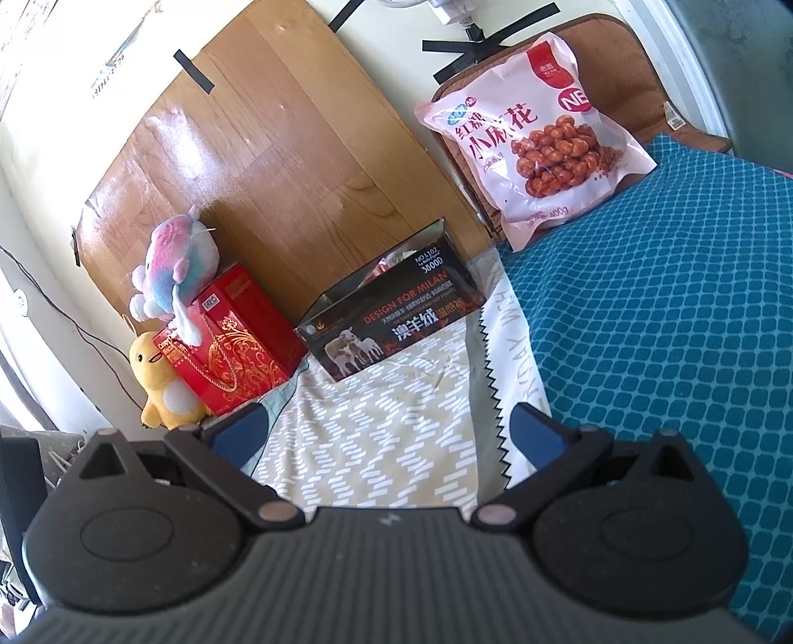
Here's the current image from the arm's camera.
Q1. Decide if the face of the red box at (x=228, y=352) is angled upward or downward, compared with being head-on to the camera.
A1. Downward

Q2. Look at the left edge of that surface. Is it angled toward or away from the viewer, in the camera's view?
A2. Away from the viewer

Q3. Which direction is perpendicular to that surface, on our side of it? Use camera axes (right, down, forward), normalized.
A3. x=-0.08, y=0.44, z=-0.89

